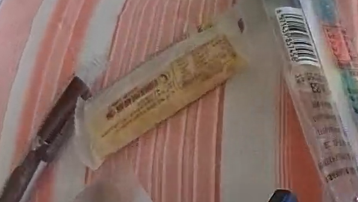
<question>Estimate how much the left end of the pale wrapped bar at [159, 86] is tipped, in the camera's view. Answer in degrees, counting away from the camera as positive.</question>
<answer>13</answer>
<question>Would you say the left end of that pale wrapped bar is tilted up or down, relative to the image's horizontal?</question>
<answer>Down</answer>
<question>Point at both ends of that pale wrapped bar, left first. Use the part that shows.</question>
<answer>[76, 146] and [248, 32]</answer>
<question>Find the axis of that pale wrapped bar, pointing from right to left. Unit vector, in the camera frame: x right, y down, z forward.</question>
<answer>(-0.84, 0.51, 0.19)</answer>
